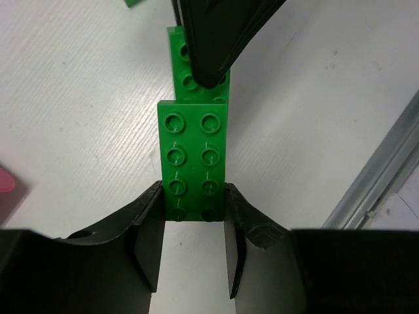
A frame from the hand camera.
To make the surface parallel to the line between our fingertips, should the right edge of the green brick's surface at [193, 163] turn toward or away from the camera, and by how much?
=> Turn it toward the camera by 1°.
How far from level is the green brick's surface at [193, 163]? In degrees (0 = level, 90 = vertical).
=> 16°.
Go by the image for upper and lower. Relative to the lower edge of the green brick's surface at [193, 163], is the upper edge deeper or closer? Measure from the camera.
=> Closer.
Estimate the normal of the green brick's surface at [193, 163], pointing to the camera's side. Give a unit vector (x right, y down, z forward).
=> [0.03, 0.30, -0.95]
